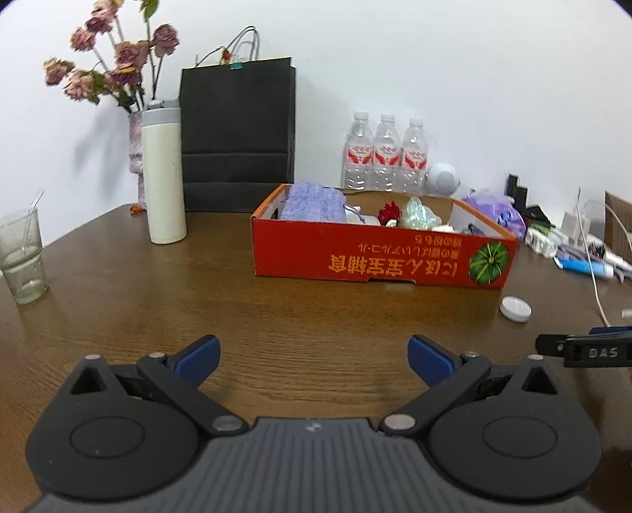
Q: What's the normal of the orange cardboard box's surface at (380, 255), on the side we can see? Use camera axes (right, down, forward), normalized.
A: x=-0.04, y=0.43, z=-0.90
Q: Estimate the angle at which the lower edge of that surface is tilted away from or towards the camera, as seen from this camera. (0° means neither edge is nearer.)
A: away by 26°
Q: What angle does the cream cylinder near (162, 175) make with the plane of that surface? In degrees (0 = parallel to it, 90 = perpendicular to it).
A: 2°
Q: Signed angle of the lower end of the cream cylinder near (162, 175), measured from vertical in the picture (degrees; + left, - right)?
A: -4
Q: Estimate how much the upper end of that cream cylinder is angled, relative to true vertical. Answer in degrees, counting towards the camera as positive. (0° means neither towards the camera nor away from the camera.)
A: 0
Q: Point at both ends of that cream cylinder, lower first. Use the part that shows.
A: (170, 243) and (159, 107)
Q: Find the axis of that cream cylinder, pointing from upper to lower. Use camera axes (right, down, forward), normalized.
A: x=-0.03, y=0.91, z=0.40
